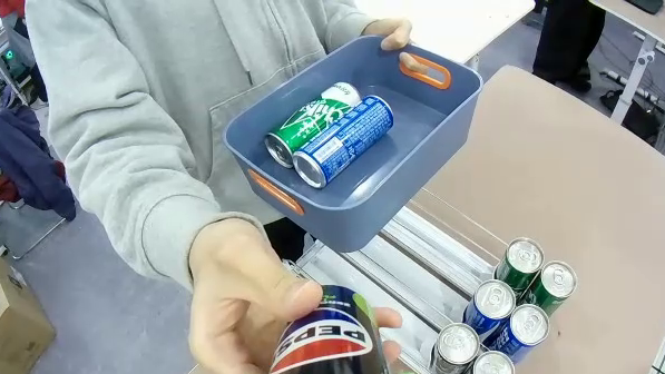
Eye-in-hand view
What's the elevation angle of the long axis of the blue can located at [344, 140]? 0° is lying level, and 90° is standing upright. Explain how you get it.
Ends: left [300, 177]; right [388, 105]
Axis, right to left (right, down, forward): (-0.67, 0.61, -0.42)
Up: (-0.12, -0.61, -0.79)
Result: 3°.
